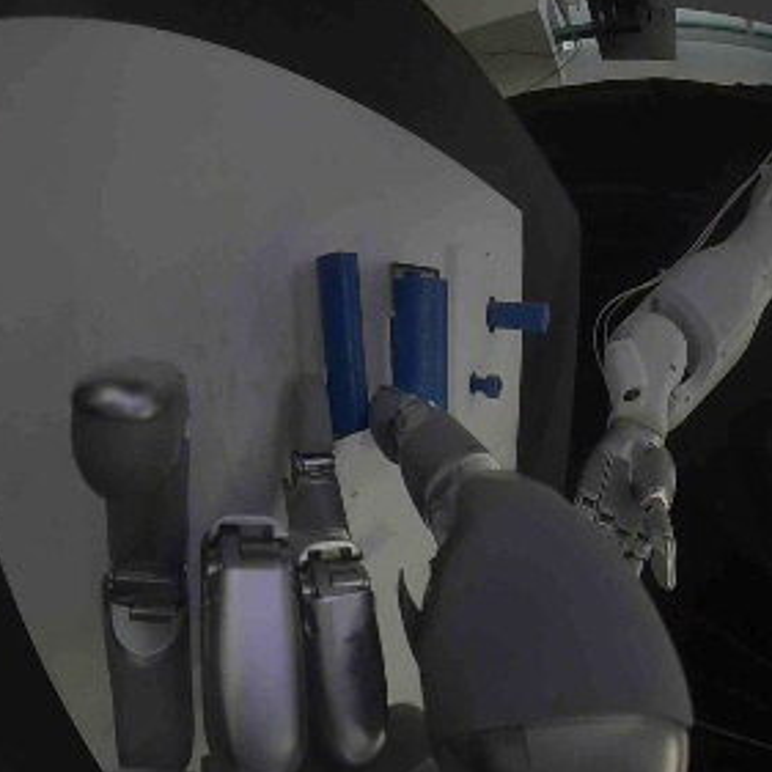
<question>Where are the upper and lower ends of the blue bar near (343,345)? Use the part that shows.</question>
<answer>(336,253) and (350,436)</answer>
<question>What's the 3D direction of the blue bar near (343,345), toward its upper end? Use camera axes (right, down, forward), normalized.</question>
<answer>x=-0.07, y=-0.97, z=-0.22</answer>
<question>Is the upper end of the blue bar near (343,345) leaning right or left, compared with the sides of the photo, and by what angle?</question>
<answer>5 deg left</answer>
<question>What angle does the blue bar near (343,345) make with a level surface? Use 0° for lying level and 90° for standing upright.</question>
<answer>2 deg</answer>
